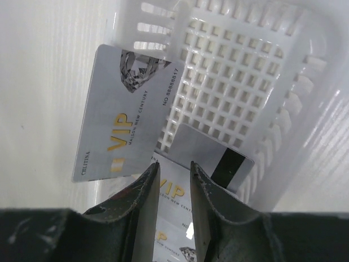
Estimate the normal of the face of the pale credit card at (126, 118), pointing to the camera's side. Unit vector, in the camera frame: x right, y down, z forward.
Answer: x=0.59, y=0.51, z=-0.63
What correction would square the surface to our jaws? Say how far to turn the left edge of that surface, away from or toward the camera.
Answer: Turn it 37 degrees away from the camera
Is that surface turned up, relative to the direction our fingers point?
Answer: Yes
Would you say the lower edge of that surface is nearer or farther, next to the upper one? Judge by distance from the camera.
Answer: Farther
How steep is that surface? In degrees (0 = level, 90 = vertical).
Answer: 62 degrees
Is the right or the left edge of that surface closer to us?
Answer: The left edge
